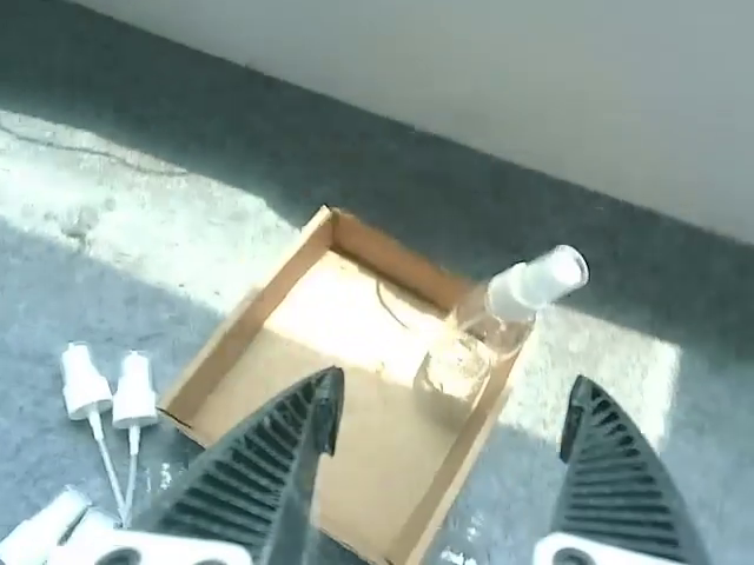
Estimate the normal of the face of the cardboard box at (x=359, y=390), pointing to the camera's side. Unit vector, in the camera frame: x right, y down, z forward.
x=0.06, y=-0.40, z=-0.92
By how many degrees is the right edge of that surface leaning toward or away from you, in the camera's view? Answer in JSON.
{"direction": "away", "degrees": 2}
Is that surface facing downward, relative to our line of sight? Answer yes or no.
No
